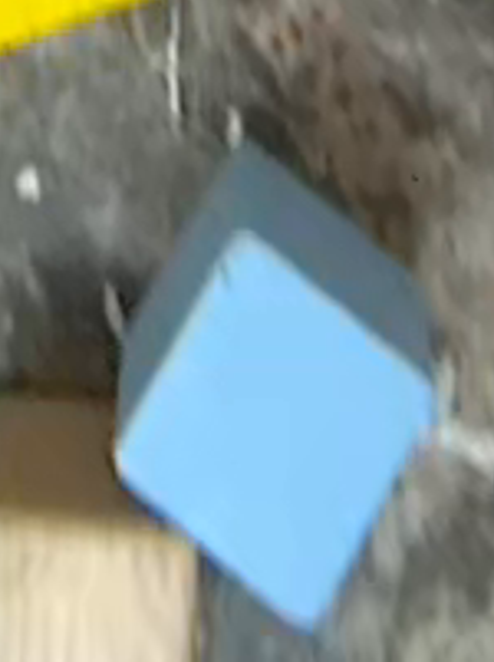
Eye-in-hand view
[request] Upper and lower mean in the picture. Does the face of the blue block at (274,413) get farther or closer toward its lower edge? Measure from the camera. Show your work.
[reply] Normal (right, down, forward): x=0.01, y=0.34, z=-0.94
Result: Farther
